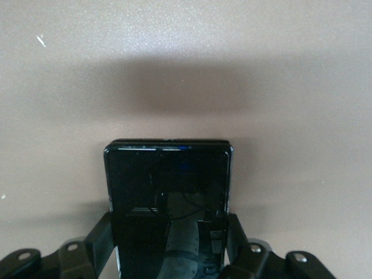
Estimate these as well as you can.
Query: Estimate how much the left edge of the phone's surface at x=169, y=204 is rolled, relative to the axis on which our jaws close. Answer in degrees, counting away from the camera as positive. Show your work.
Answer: Normal (right, down, forward): x=-0.03, y=0.28, z=-0.96
Line between the fingertips: x=1.00, y=-0.01, z=0.00
Result: 2
